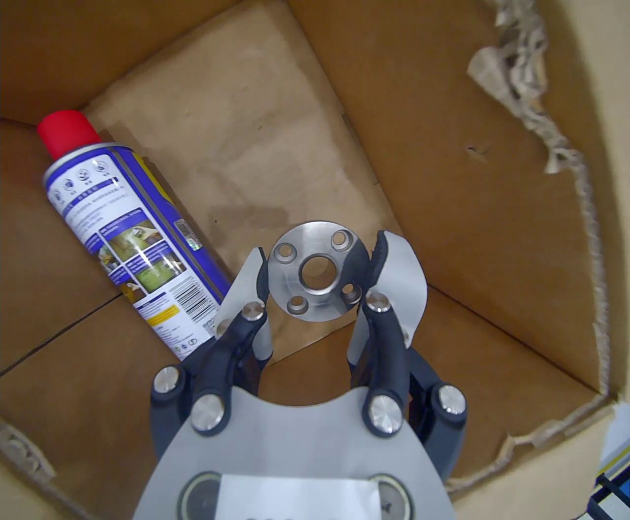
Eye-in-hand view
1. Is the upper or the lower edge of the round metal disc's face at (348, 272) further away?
Lower
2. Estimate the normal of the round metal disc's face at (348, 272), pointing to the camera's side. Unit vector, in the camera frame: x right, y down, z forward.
(0.06, 0.24, -0.97)
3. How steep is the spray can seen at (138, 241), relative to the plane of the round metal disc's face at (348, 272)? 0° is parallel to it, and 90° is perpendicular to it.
0°
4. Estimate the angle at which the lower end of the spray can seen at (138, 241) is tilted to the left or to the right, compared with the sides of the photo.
Right by 34°
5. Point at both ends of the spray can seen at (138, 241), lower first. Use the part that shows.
(209, 338) and (56, 112)
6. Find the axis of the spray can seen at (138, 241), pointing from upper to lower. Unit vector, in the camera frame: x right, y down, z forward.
(0.49, 0.84, 0.24)
